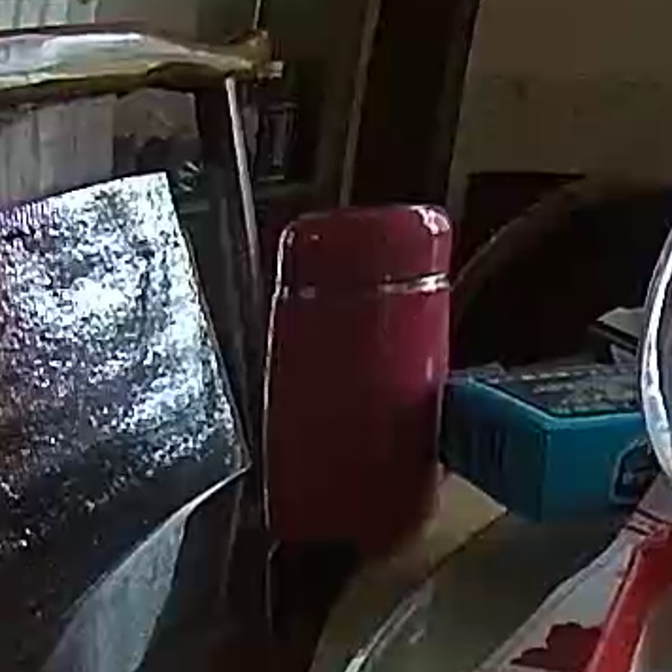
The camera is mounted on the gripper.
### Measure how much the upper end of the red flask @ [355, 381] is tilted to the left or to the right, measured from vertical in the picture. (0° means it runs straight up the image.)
right by 5°

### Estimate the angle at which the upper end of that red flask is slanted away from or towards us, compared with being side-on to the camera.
towards by 6°

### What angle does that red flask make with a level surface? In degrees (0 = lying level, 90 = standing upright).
82°

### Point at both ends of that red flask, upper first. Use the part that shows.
[375, 205] and [345, 561]

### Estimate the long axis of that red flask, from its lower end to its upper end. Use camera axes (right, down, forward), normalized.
(0.01, -1.00, -0.07)

